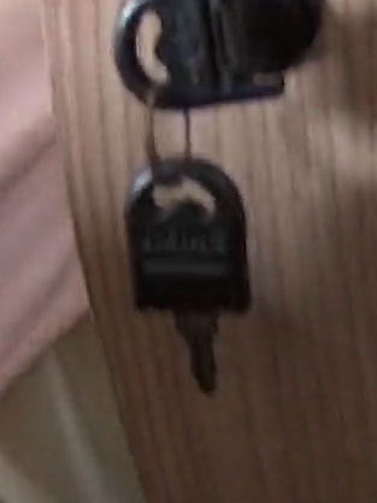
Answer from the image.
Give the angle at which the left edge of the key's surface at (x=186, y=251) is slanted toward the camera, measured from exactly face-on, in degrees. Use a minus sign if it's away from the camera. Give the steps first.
Normal (right, down, forward): [-0.36, 0.32, -0.88]
Result: -23
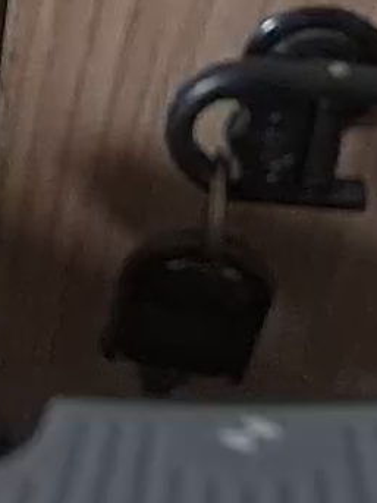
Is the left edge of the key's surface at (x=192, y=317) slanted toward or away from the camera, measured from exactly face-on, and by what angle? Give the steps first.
Normal (right, down, forward): [-0.02, 0.64, -0.77]
Result: Away by 1 deg.
